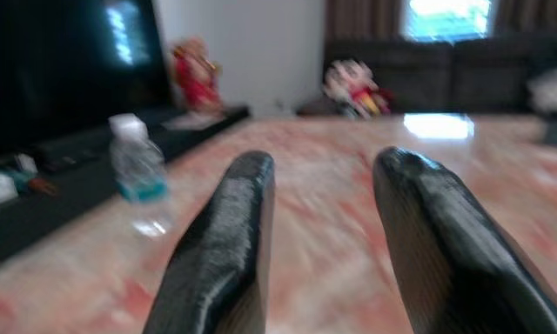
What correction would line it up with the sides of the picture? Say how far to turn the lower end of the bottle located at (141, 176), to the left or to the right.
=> turn it left by 15 degrees
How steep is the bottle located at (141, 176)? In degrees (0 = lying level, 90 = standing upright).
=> 81 degrees
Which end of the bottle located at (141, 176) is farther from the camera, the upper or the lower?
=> lower
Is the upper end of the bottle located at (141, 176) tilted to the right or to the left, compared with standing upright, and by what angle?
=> left by 2 degrees
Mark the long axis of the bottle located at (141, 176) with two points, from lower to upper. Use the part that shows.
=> (157, 236) and (125, 114)
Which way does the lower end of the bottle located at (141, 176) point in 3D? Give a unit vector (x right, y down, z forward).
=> (0.16, 0.96, 0.21)
